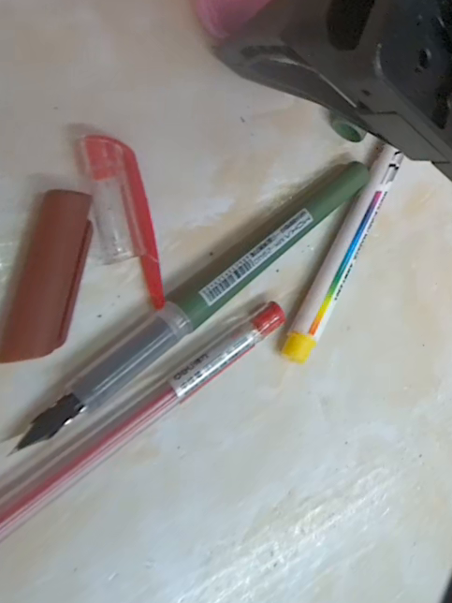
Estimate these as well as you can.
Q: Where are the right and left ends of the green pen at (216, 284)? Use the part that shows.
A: (362, 162) and (18, 450)
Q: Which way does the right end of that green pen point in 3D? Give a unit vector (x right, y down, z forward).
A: [0.72, -0.63, 0.28]
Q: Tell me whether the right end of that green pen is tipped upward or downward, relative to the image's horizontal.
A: Upward
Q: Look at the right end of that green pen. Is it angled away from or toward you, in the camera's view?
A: Away from me
